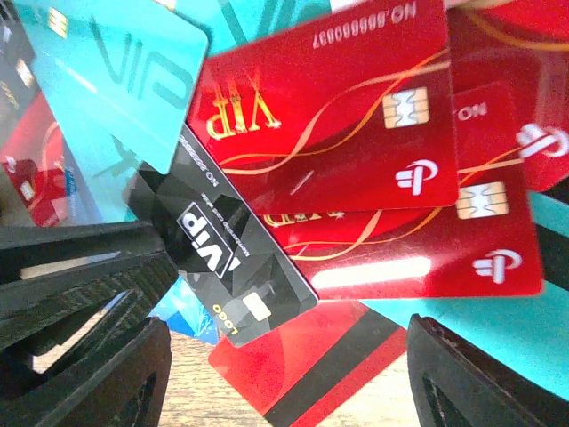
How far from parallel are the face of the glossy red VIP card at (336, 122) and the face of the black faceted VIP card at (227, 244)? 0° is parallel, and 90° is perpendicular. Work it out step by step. Normal (right, down, forward): x=-0.46, y=0.29, z=-0.84
Other normal: x=-0.46, y=0.30, z=-0.83
Result: 1°.
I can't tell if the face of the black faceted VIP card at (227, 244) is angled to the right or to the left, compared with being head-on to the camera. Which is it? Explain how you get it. Normal (right, down, forward): x=-0.46, y=0.30, z=-0.83
Result: To the left.
